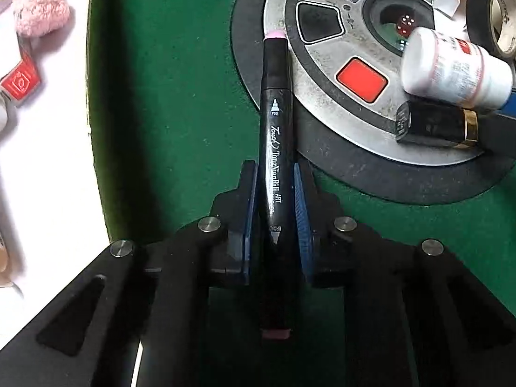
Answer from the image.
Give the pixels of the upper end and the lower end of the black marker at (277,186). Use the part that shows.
(274,31) and (280,338)
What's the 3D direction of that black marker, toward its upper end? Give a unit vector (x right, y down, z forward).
(0.01, -0.98, 0.21)
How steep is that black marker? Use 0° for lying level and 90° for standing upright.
2°
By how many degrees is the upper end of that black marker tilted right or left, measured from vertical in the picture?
left by 1°
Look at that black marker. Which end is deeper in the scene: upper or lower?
the upper end
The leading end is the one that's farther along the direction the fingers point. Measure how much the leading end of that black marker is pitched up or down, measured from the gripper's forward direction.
up by 44°
